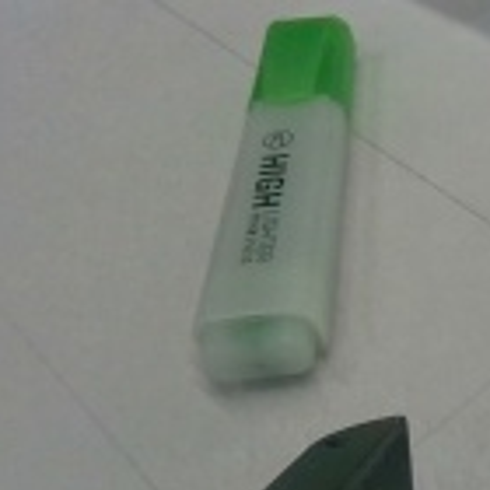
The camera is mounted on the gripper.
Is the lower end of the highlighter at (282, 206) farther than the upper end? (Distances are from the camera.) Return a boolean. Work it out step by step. Ends: lower (254, 388); upper (313, 10)
Axis, upper to lower (right, down, forward): (-0.15, 0.70, -0.70)
Result: False
